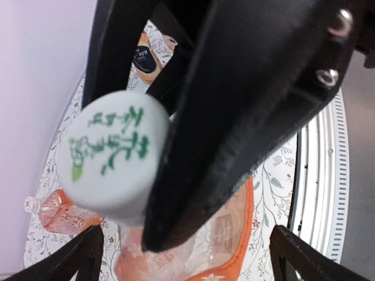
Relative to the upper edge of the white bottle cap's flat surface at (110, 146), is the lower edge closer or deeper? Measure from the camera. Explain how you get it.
Normal (right, down, forward): [-0.14, -0.43, -0.89]
Result: closer
